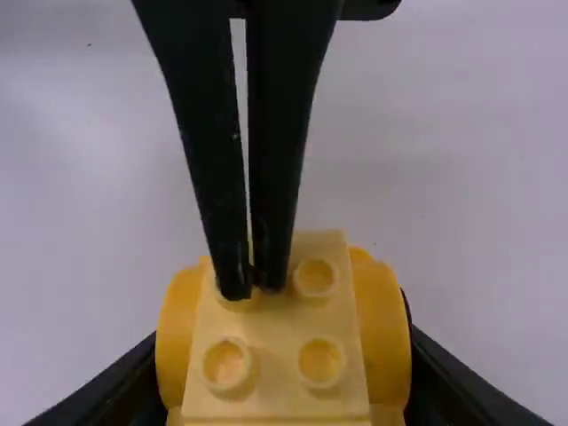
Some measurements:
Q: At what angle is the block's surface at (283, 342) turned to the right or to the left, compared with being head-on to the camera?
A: 5 degrees left.
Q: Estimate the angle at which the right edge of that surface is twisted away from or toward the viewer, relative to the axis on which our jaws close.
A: 4 degrees toward.
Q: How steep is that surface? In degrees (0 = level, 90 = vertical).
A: 8 degrees.
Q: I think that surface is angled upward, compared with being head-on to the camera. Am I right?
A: Yes.
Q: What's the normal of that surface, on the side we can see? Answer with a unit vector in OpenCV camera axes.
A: [-0.09, -0.52, -0.85]
